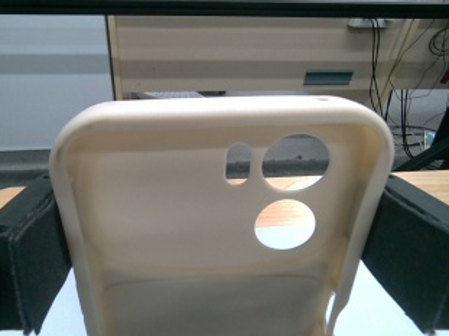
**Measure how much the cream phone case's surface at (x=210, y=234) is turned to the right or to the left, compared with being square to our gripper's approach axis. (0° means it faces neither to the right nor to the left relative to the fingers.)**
Right by 2 deg.

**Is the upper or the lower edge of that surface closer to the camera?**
Upper.

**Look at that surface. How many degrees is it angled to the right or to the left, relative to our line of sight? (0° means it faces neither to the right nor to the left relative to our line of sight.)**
Right by 8 deg.

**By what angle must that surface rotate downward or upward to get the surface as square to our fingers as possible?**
Turn it up by 6 deg.

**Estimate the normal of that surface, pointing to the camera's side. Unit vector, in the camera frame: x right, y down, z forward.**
x=0.16, y=0.42, z=-0.90

